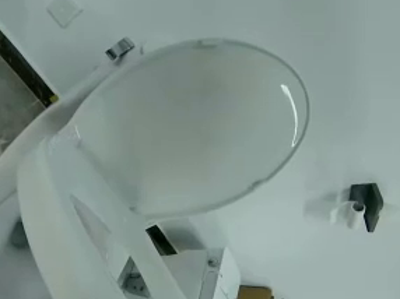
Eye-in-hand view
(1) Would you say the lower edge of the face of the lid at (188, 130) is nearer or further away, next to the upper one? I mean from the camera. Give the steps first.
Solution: Normal (right, down, forward): x=0.07, y=0.50, z=-0.86
Result: further away
